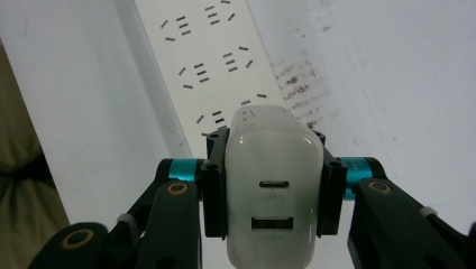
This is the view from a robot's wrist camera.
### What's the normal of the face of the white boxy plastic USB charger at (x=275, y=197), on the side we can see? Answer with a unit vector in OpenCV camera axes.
(0.01, 0.21, -0.98)

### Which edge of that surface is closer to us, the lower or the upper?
Upper

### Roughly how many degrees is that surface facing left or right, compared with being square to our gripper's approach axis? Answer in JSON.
{"direction": "none", "degrees": 0}

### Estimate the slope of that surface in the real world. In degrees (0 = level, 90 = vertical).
14 degrees

